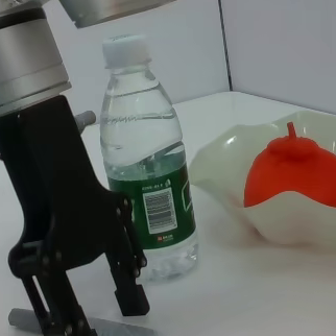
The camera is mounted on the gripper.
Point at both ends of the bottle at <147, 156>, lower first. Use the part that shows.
<176, 277> and <119, 37>

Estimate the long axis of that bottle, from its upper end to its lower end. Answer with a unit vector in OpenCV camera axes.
(0.23, 0.96, 0.19)

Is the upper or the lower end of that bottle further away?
lower

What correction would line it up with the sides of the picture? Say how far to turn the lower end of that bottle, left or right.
turn it left by 13 deg

